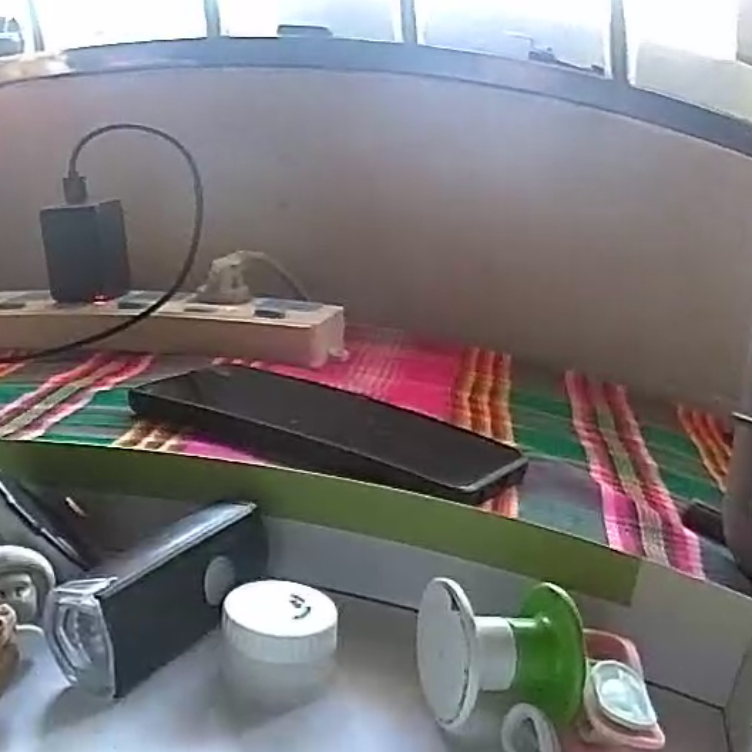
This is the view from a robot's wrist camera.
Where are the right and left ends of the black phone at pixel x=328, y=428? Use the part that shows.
x=520, y=490 and x=131, y=384

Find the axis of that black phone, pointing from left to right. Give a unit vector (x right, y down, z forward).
(0.90, 0.19, -0.40)

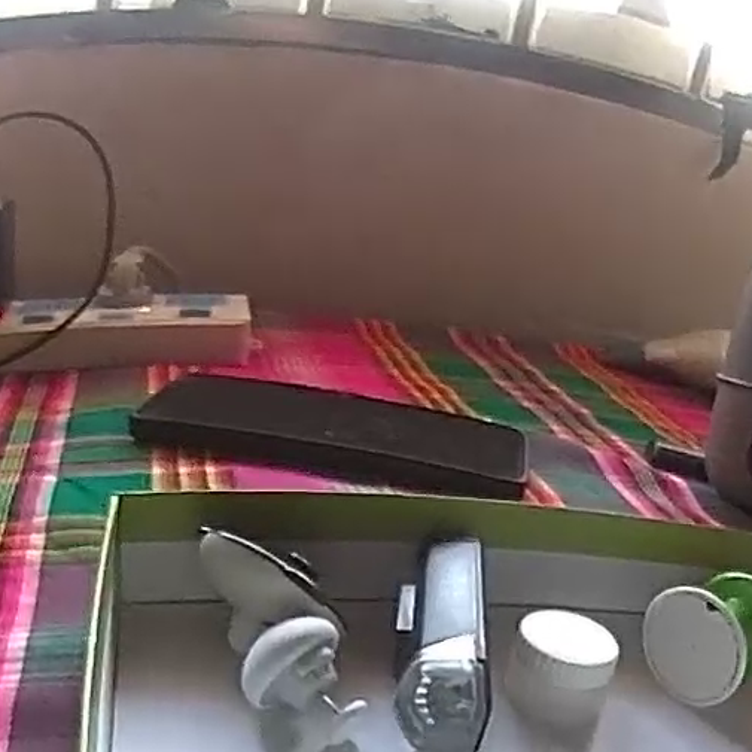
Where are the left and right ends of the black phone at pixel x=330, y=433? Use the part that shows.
x=132, y=404 and x=526, y=475

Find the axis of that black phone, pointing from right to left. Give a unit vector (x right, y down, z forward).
(-0.97, -0.20, 0.14)

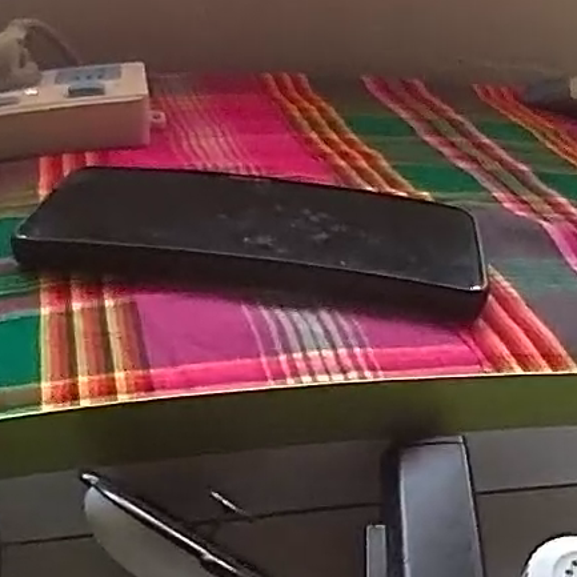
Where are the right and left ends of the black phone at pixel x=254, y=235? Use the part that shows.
x=491, y=276 and x=15, y=213

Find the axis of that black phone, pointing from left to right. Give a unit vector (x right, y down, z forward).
(0.98, 0.15, -0.12)

